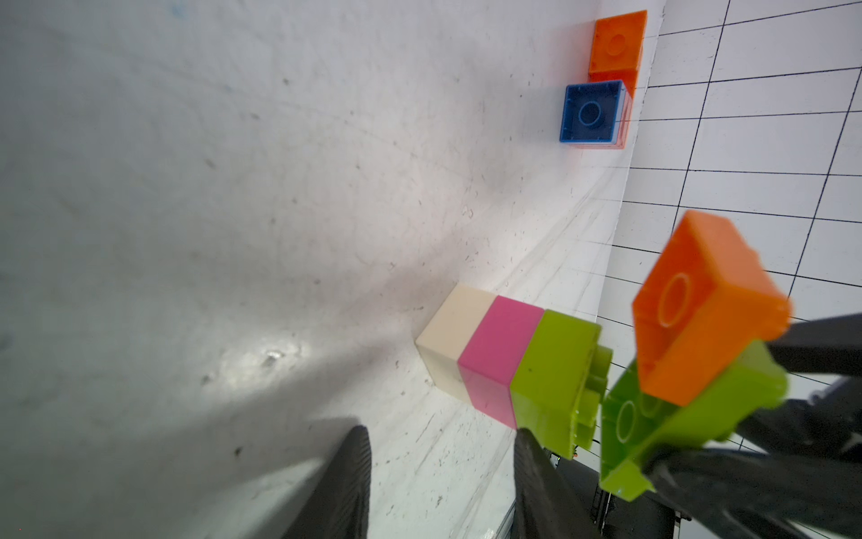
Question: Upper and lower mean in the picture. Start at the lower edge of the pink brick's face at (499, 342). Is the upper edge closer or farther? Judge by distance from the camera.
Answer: farther

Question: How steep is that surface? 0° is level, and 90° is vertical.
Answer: 86°

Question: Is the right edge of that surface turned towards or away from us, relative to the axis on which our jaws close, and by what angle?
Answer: 11° towards

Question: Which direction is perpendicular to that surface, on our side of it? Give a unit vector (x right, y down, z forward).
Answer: x=-0.23, y=-0.69, z=-0.69

